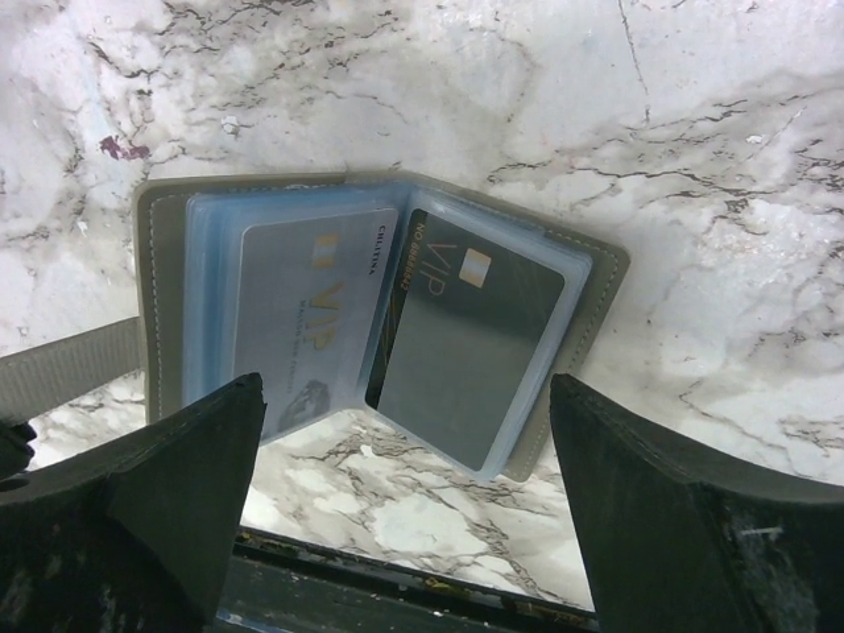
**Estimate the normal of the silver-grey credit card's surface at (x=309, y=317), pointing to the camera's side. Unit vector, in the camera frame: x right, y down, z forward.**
x=0.71, y=0.51, z=-0.48

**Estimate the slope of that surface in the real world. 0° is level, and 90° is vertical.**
67 degrees.

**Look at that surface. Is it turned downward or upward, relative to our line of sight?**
Down.

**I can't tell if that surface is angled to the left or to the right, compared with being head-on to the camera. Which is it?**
Right.

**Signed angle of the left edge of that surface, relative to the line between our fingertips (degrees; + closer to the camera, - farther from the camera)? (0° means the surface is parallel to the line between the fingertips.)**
46

